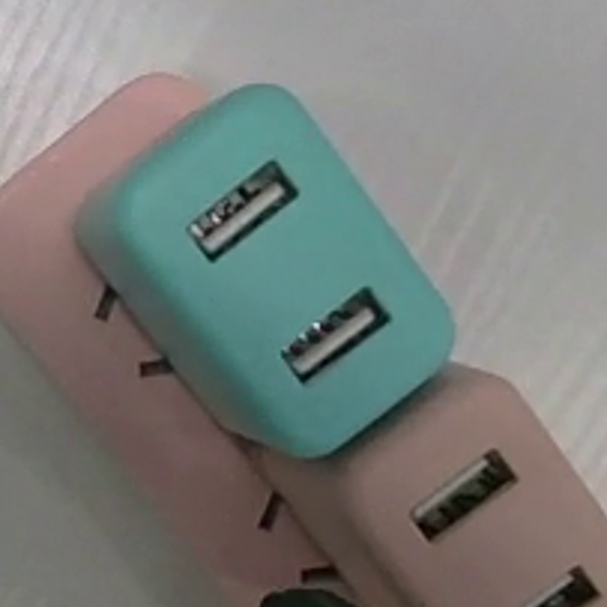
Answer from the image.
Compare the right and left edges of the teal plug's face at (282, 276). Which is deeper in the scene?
right
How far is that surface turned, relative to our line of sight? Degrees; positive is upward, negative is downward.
-1
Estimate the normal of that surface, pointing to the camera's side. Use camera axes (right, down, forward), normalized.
x=0.27, y=0.03, z=-0.96
